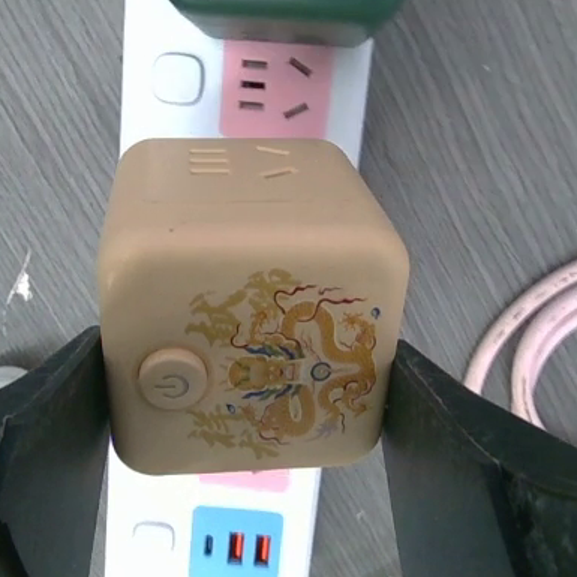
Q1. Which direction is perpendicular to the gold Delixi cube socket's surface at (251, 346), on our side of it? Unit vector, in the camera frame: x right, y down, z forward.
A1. (0.10, 0.42, -0.90)

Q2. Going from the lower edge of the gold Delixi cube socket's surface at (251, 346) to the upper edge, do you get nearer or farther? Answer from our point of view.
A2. nearer

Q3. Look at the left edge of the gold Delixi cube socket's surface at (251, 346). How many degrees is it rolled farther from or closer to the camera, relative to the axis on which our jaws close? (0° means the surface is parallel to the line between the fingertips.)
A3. closer by 4°

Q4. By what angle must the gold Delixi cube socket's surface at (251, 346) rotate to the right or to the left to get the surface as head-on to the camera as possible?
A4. turn it left by 3°

